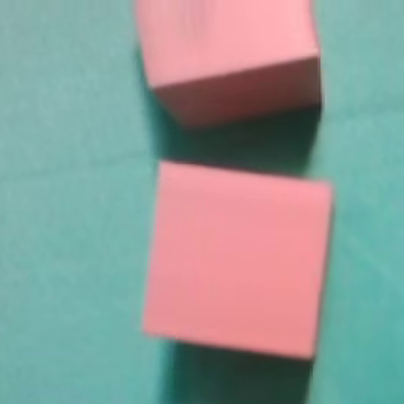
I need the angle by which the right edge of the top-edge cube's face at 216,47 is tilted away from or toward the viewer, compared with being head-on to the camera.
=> 9° toward the viewer.
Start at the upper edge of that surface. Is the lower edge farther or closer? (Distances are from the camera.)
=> Closer.
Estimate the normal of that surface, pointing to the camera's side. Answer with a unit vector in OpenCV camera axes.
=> (-0.17, -0.16, -0.97)
